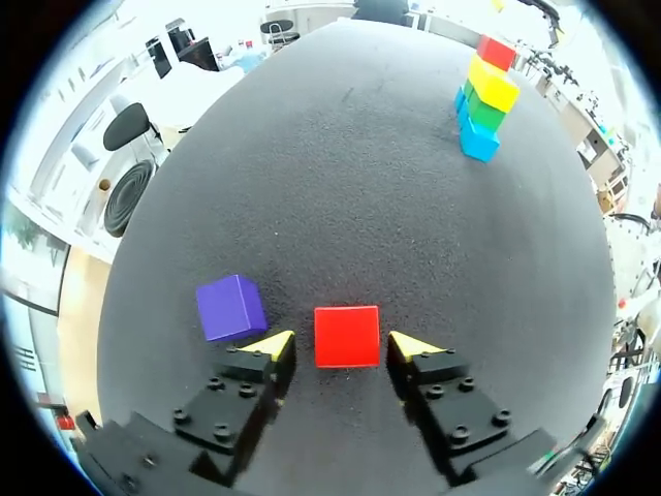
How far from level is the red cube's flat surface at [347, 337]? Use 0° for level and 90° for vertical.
1 degree

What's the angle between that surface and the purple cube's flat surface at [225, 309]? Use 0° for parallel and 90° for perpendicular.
2 degrees

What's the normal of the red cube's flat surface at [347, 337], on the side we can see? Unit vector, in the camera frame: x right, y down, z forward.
x=-0.05, y=-0.33, z=-0.94

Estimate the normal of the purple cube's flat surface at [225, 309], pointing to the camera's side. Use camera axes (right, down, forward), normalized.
x=-0.05, y=-0.36, z=-0.93

